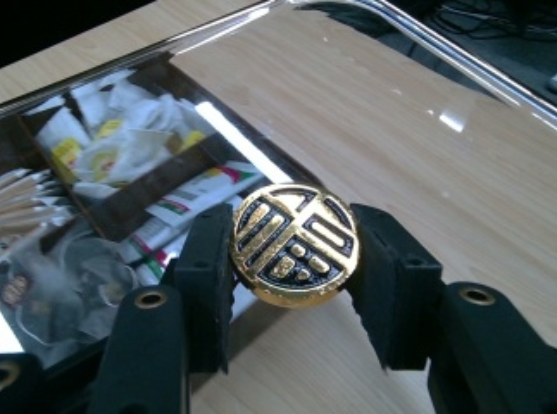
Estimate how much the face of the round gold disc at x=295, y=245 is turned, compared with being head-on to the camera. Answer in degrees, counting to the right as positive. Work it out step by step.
Normal (right, down, forward): [-0.06, -0.51, -0.86]
Result: -1
